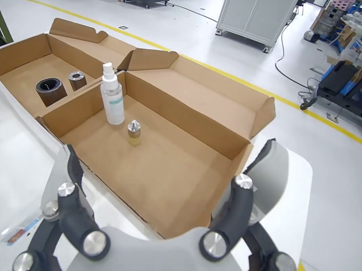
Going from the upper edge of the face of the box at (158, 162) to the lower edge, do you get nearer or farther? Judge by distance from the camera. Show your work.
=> Normal (right, down, forward): [0.18, -0.59, -0.79]
Result: nearer
